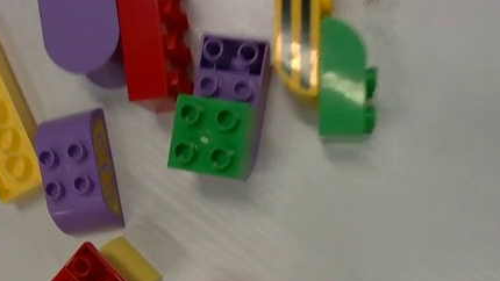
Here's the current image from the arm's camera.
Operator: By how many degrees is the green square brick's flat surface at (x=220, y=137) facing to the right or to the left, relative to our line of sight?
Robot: to the left by 13 degrees
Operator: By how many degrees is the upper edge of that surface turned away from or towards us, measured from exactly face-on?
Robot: away from us by 7 degrees
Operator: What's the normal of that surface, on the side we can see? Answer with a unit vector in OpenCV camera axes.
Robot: (-0.16, -0.12, -0.98)
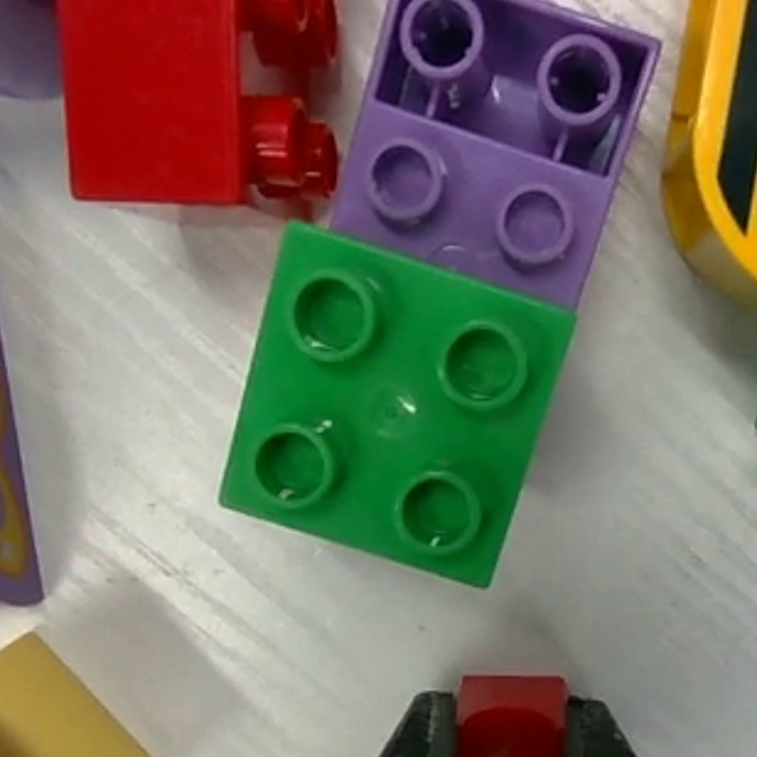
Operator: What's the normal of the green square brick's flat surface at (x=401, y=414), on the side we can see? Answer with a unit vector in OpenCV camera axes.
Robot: (-0.15, 0.09, -0.99)
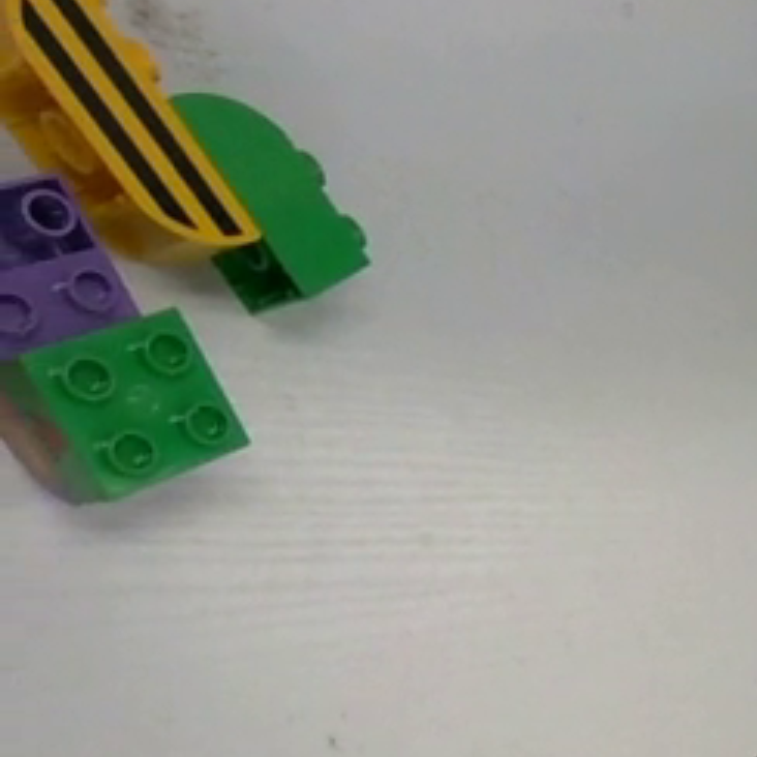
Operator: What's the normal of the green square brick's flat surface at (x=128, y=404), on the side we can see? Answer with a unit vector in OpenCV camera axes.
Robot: (0.44, -0.11, -0.89)
